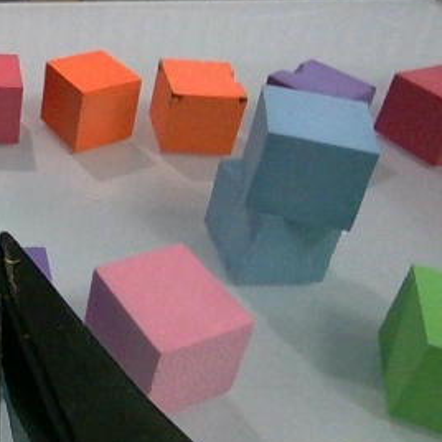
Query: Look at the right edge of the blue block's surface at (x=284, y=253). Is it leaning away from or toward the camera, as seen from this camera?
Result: Away.
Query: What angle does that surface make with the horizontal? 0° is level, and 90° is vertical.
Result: 88°.
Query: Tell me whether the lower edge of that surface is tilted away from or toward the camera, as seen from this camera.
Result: Away.
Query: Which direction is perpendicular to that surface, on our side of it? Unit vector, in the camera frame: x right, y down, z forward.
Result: (0.26, 0.69, -0.68)
